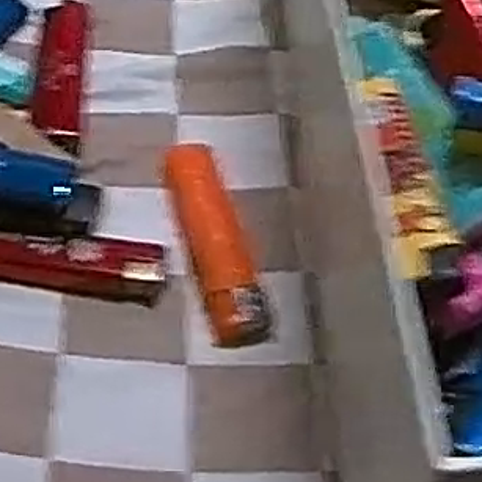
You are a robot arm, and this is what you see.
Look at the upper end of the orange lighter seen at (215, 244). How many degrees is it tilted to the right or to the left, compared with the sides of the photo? 18° left.
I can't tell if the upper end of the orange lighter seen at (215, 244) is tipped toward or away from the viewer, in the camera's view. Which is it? Away.
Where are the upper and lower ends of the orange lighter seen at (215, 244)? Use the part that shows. (182, 142) and (248, 344)
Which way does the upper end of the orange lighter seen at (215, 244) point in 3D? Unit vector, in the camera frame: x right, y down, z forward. x=-0.26, y=-0.78, z=0.57
